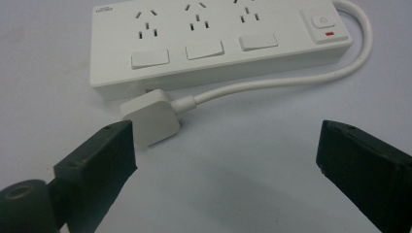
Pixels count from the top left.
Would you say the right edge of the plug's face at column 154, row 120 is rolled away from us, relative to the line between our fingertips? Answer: yes
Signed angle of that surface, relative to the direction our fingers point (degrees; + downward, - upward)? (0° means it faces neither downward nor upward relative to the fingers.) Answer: 22
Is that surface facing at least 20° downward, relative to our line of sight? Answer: yes
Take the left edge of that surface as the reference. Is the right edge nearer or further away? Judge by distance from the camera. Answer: further away
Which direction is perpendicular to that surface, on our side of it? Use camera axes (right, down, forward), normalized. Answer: [0.38, 0.60, -0.71]
